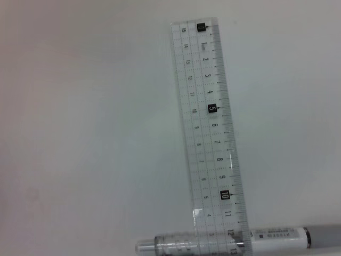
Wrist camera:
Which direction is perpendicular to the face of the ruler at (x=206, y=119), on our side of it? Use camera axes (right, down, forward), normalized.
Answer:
[-0.01, -0.09, -1.00]
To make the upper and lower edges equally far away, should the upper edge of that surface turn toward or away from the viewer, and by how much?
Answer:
Turn it 7° toward the viewer.
